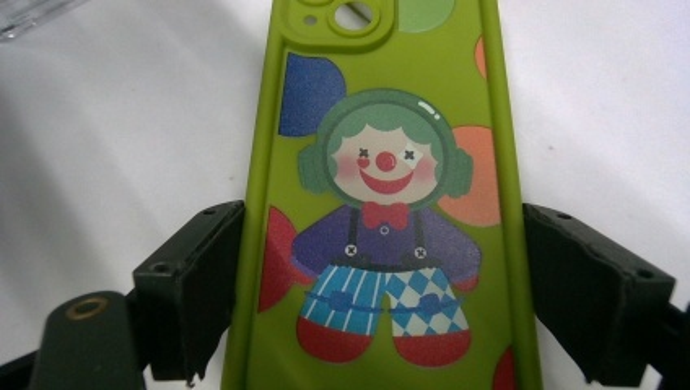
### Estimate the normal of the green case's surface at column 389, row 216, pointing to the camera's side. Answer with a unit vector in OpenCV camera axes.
(-0.01, -0.33, -0.95)

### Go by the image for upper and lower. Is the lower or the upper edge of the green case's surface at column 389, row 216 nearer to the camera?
the lower edge

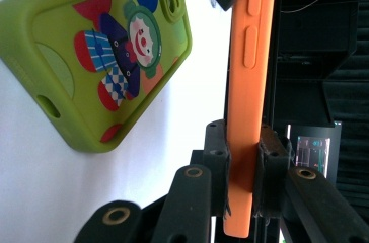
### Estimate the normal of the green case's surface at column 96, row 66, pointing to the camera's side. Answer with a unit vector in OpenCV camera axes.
(0.92, 0.04, -0.38)

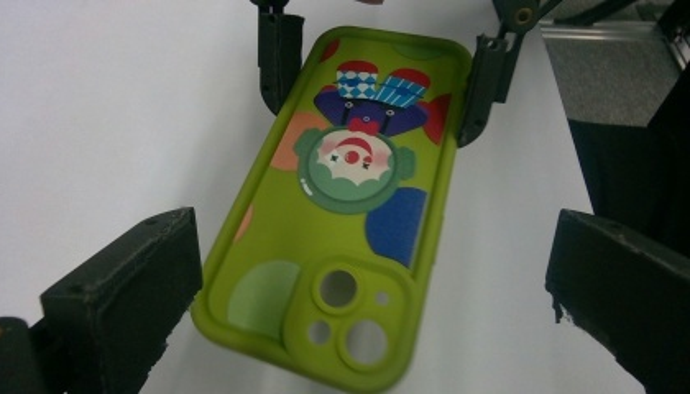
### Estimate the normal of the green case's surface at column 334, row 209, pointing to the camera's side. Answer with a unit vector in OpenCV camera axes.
(-0.07, -0.47, -0.88)

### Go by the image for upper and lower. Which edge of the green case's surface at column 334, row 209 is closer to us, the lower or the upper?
the lower edge

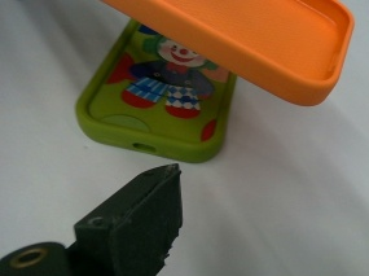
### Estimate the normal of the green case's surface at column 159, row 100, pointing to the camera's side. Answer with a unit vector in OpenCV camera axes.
(0.02, -0.57, -0.82)

